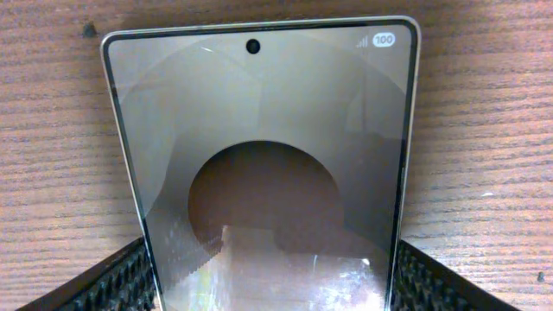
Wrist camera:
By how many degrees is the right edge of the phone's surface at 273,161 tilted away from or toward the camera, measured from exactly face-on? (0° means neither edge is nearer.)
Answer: 3° toward.
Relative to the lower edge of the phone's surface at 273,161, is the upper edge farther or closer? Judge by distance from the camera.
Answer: Closer.
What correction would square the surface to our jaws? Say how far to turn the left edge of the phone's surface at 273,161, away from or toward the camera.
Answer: Turn it 2° toward the camera.
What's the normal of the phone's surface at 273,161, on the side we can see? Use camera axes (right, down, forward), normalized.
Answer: (-0.04, 0.34, -0.94)
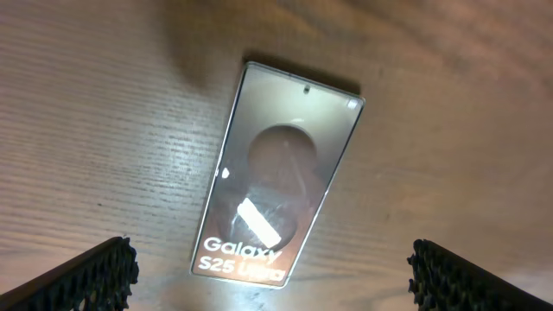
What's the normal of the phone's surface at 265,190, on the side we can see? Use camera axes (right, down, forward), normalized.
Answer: (0.13, 0.42, -0.90)
